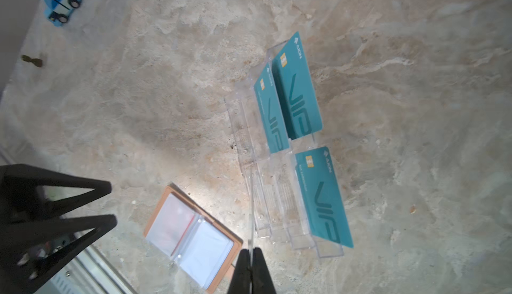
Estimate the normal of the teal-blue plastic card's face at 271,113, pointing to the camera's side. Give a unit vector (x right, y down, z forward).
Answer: (-0.92, 0.22, -0.31)
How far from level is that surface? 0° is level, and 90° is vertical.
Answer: 62 degrees.
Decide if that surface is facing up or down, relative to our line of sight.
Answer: Down.
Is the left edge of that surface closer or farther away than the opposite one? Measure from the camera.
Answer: Farther away.
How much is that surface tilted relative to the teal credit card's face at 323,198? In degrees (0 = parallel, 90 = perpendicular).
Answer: 9 degrees.
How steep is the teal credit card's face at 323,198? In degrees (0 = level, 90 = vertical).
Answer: 53 degrees.
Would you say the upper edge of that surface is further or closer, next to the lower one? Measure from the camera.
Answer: Closer.
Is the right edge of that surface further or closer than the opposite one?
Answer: Closer.
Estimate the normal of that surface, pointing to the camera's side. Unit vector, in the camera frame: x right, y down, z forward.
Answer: (-0.86, 0.21, -0.46)
